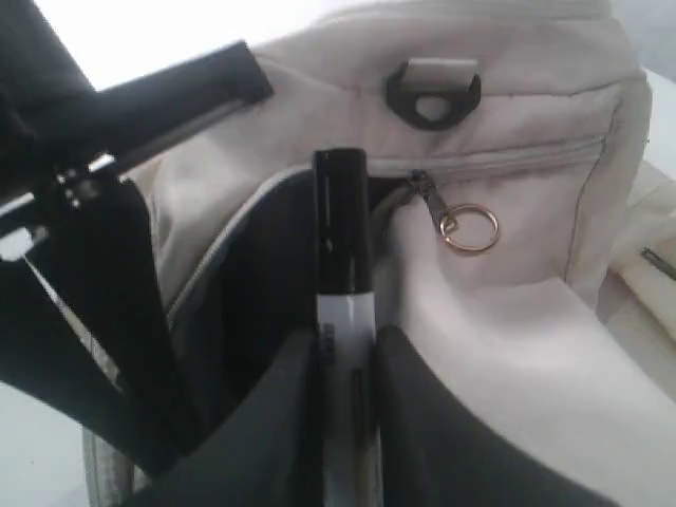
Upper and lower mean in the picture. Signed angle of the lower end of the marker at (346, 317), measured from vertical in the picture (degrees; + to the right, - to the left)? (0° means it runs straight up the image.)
0

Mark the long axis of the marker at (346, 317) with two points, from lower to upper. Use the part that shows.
(347, 506) and (344, 149)

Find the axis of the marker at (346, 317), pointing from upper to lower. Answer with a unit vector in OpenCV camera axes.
(0.01, 1.00, -0.05)

